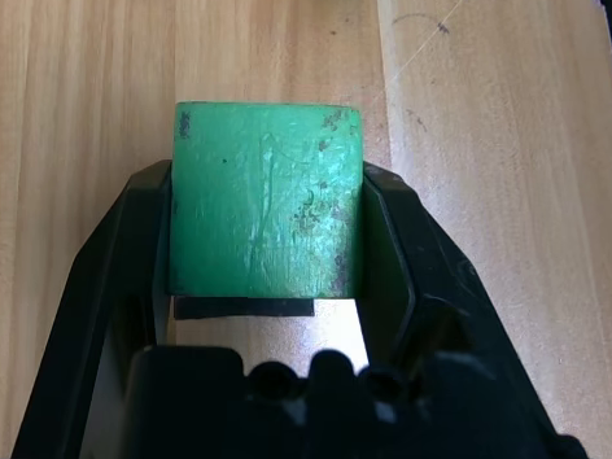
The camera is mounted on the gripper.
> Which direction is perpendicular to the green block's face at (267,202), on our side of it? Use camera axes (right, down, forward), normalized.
(0.20, -0.02, -0.98)
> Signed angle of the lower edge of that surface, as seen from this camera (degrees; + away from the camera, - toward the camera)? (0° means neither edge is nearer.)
-4
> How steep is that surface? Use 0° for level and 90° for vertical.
5°
